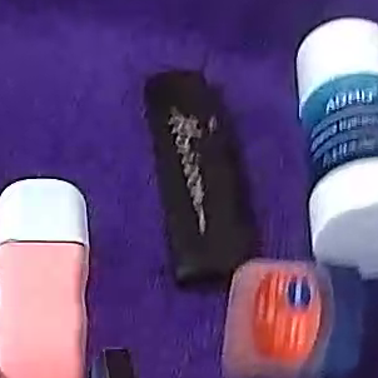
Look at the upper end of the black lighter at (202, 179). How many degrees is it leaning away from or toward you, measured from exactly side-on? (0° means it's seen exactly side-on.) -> away by 38°
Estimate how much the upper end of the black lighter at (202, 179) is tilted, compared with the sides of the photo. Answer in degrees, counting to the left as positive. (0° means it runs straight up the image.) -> 11
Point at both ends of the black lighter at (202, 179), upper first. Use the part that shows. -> (179, 69) and (222, 289)
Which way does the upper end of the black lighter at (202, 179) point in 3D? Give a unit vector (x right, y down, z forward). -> [-0.14, -0.79, 0.60]
